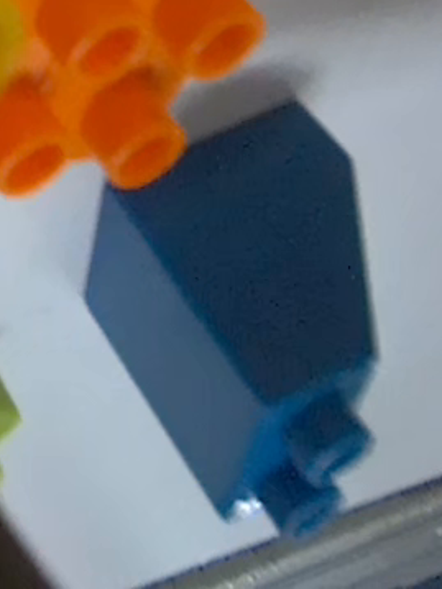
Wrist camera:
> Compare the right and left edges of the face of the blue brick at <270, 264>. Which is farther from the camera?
The right edge
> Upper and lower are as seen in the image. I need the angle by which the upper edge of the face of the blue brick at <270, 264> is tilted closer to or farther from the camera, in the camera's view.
16 degrees farther from the camera
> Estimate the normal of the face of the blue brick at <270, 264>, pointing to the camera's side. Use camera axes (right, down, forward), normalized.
[0.42, -0.22, -0.88]
